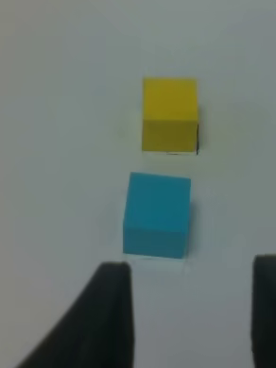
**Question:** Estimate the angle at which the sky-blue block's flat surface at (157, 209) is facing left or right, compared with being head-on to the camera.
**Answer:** 5 deg right

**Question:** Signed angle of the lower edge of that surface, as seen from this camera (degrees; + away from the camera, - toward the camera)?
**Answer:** -31

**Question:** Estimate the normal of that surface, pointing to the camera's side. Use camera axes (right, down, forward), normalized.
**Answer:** x=0.05, y=-0.55, z=-0.83

